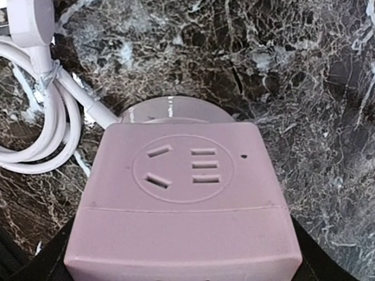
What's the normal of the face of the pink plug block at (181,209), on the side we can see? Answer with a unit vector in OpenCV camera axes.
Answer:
x=0.00, y=-0.78, z=-0.62
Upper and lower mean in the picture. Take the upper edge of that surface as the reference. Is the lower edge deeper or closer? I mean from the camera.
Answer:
Closer
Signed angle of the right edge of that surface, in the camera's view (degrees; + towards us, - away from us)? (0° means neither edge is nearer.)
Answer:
1
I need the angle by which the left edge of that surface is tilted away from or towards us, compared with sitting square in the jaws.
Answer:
0 degrees
